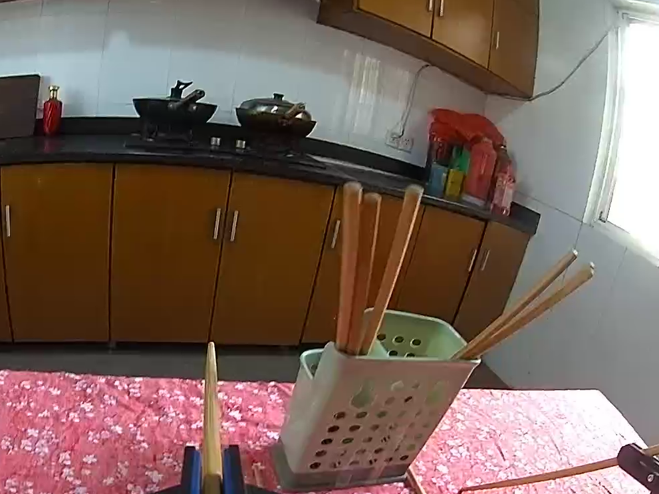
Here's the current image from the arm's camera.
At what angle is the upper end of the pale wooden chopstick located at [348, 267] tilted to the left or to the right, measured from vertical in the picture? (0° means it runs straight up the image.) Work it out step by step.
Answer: Ends: upper [352, 182]; lower [340, 352]
Result: 4° to the right
